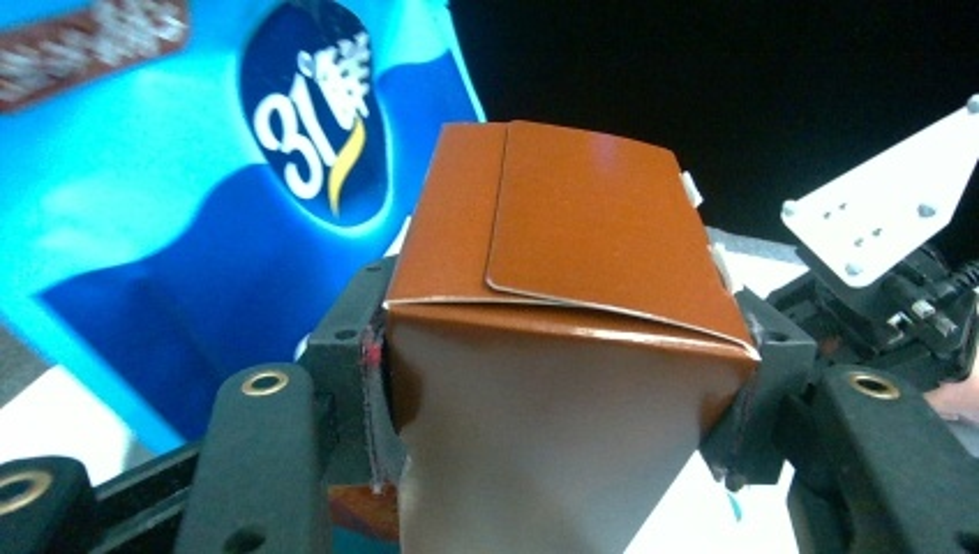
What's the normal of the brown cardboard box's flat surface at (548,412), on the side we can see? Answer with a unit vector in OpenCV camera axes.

[-0.06, 0.58, -0.81]

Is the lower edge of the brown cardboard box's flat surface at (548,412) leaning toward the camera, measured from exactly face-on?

No

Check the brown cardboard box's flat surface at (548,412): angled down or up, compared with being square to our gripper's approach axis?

Down

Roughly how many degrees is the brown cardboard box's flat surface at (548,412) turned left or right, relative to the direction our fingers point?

Left by 3°

